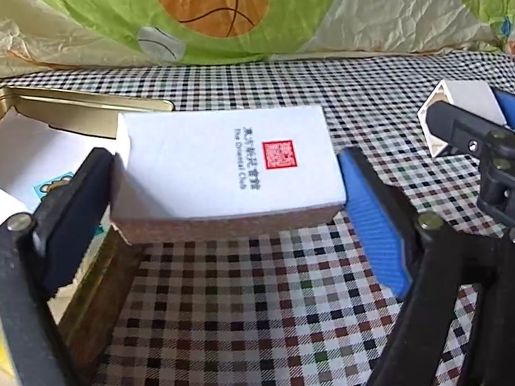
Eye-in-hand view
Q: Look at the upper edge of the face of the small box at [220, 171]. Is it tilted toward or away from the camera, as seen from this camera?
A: away from the camera
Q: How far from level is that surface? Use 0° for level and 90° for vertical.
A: 25°
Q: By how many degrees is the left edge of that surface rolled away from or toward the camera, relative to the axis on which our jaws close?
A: 0°
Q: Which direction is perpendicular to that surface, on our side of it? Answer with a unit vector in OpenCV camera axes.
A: x=0.10, y=-0.37, z=-0.92
